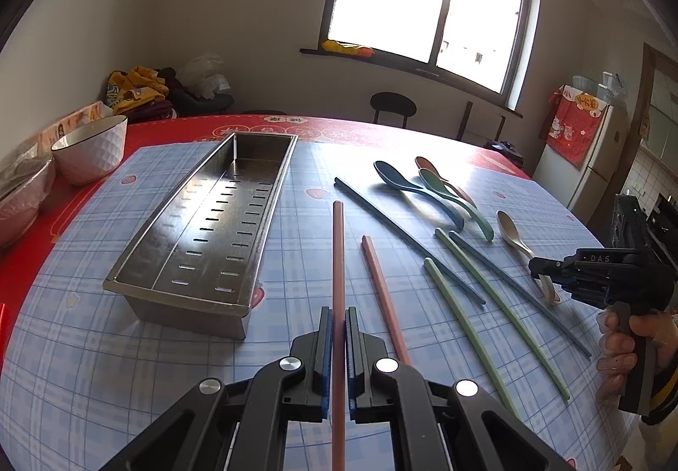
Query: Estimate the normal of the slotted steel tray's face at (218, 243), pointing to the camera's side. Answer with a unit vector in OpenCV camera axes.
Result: (0.16, -0.78, -0.61)
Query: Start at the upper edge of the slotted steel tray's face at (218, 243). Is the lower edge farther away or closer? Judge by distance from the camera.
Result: closer
